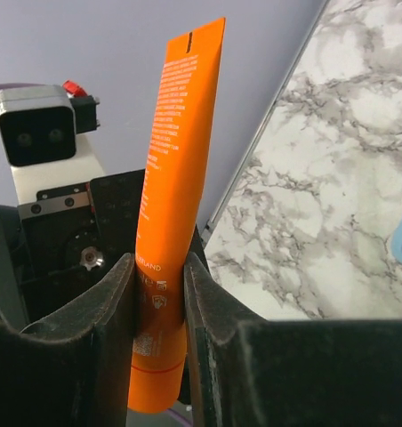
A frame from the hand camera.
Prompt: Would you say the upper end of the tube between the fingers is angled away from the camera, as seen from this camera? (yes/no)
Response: No

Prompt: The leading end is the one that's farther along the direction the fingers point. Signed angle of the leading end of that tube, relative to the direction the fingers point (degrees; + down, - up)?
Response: -52

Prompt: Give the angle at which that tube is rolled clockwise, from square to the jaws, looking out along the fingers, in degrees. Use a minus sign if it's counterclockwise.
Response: 9

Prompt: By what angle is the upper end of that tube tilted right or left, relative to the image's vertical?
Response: Right by 6 degrees

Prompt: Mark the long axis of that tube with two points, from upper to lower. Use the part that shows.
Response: (191, 14) and (148, 412)

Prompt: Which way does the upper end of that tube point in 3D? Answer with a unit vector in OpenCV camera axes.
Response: [0.12, -0.98, -0.18]

